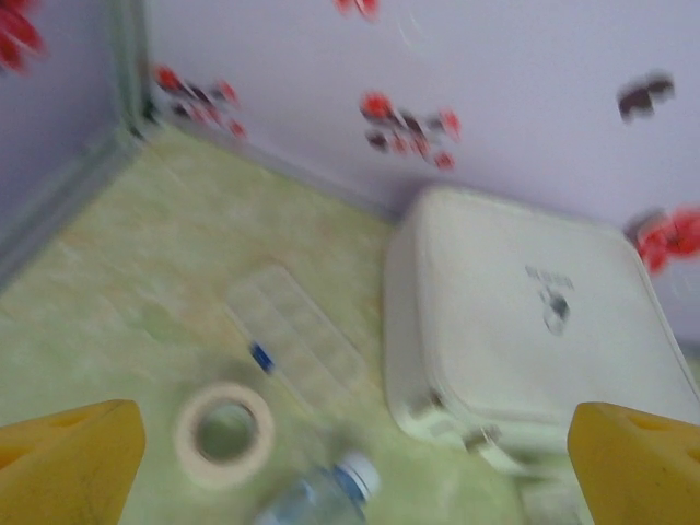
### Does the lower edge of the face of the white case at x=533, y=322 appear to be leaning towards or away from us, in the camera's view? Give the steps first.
Normal (right, down, forward): [0.29, -0.53, -0.79]
Result: Towards us

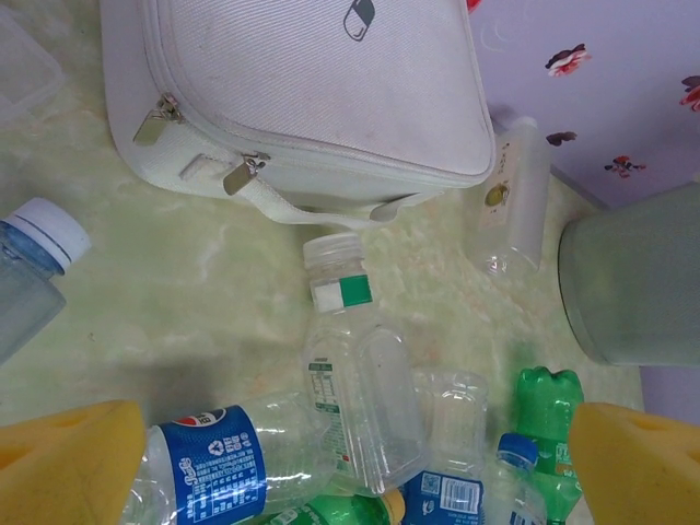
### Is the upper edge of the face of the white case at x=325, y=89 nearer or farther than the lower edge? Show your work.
Normal (right, down, forward): [0.63, -0.20, -0.75]
Result: Farther

